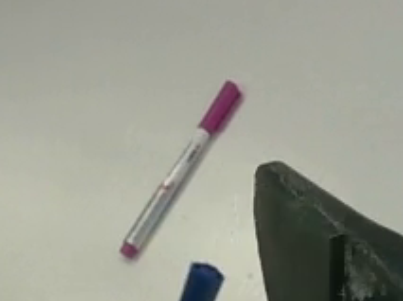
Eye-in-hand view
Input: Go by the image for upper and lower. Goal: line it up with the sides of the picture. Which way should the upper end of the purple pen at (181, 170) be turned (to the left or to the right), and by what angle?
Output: turn it left by 33 deg
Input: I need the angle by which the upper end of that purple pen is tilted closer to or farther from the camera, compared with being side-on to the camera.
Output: farther by 17 deg
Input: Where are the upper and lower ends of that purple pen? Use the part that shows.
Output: (236, 84) and (124, 257)
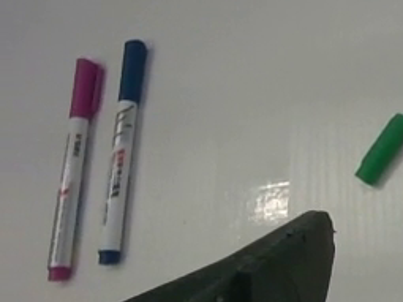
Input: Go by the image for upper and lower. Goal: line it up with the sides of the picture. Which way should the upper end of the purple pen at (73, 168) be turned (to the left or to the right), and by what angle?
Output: turn it left by 9 deg
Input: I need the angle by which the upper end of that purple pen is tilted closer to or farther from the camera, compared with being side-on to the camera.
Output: farther by 18 deg
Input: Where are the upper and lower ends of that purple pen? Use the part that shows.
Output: (90, 60) and (55, 280)
